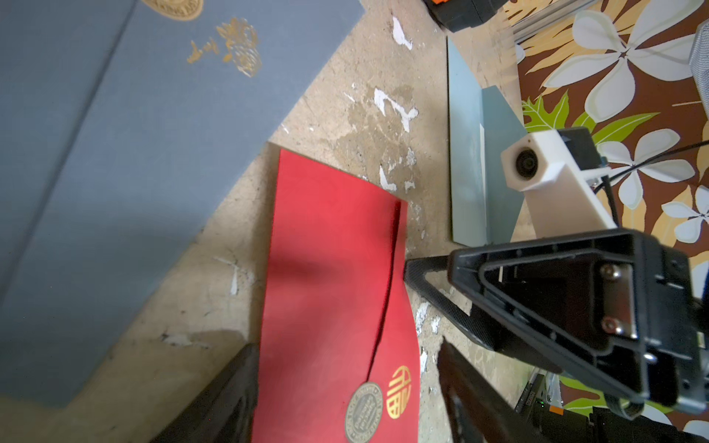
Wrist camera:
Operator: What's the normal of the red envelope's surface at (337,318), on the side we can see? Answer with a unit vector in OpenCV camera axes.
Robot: (0.70, -0.11, -0.71)
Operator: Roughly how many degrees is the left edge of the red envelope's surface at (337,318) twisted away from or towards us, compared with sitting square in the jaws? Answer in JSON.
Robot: {"direction": "towards", "degrees": 44}
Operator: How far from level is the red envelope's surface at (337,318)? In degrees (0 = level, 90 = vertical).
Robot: 3°
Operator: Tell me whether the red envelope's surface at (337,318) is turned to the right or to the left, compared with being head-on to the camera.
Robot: Right
